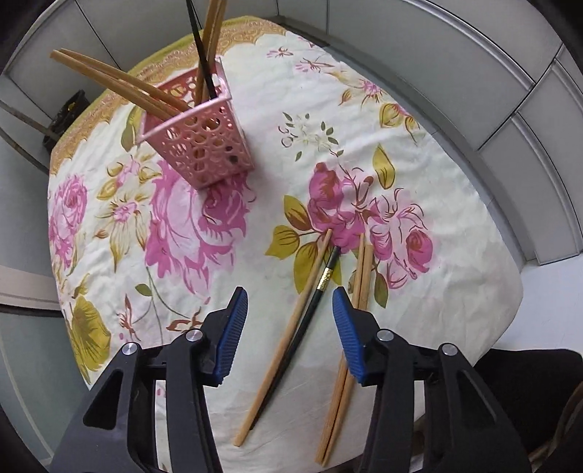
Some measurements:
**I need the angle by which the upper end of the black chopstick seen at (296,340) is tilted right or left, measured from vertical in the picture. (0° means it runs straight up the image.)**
26° right

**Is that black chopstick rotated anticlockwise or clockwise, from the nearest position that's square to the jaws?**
Clockwise

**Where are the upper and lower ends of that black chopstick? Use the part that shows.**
(338,246) and (249,429)

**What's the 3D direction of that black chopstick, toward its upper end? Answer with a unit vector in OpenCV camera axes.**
(0.41, -0.90, 0.18)

